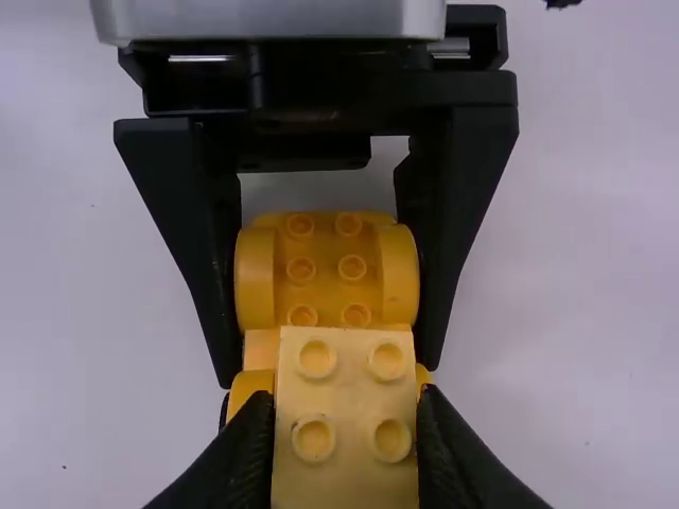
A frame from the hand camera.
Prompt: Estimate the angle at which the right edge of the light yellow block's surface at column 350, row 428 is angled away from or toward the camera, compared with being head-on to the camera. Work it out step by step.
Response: Normal (right, down, forward): [0.09, -0.37, -0.93]
Result: 7° away from the camera

